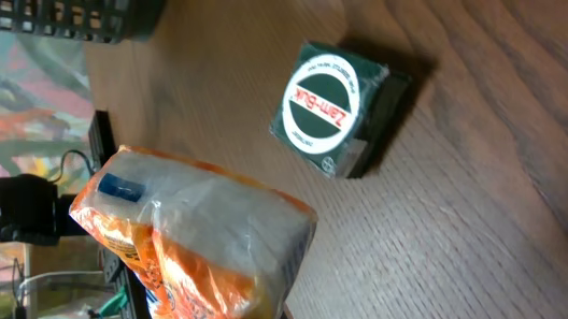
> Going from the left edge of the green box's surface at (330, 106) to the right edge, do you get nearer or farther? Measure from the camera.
Nearer.
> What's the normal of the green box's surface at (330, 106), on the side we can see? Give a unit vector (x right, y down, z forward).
[-0.71, -0.05, -0.70]
